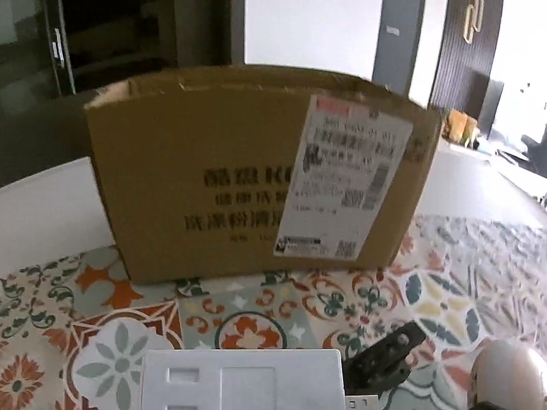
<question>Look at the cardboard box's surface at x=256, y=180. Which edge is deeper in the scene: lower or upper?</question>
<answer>Lower</answer>
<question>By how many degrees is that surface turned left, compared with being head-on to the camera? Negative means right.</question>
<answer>-10</answer>
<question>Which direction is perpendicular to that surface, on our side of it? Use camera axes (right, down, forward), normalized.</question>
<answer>x=0.19, y=0.52, z=-0.83</answer>
